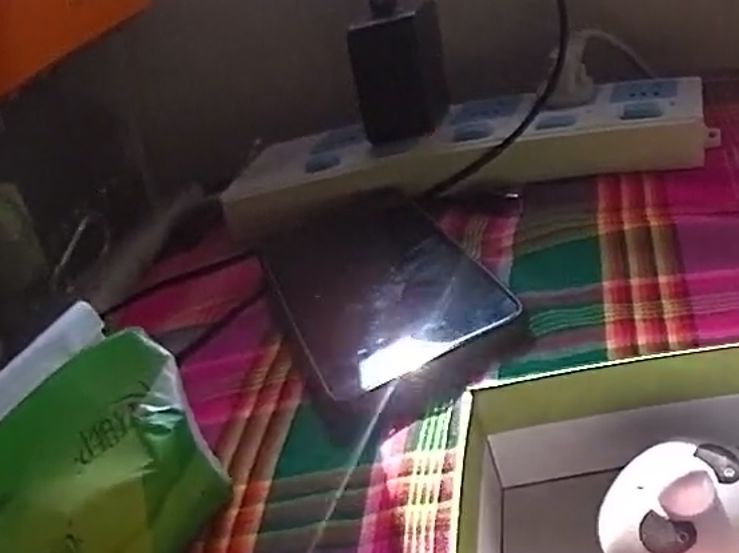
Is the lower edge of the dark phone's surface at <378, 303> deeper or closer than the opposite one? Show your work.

Normal (right, down, forward): (-0.29, -0.85, -0.44)
Result: Closer.

